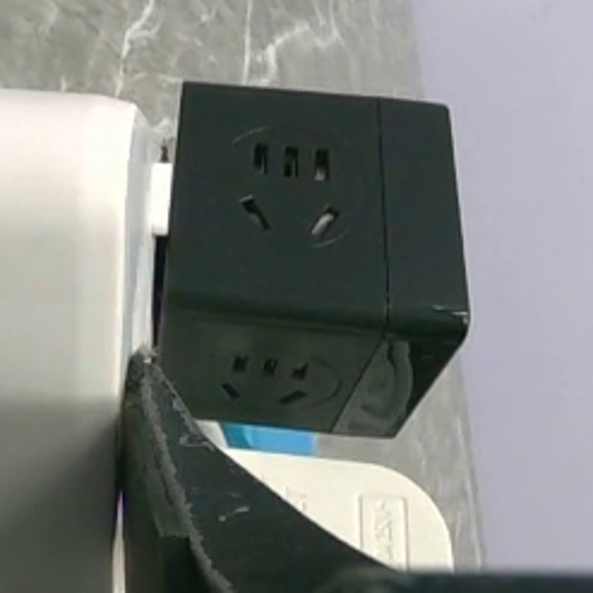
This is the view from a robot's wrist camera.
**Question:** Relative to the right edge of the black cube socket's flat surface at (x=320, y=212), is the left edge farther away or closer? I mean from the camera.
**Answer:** Closer

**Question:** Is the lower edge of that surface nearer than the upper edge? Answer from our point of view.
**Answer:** Yes

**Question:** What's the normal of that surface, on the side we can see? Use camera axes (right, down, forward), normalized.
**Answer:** [0.20, -0.49, -0.85]

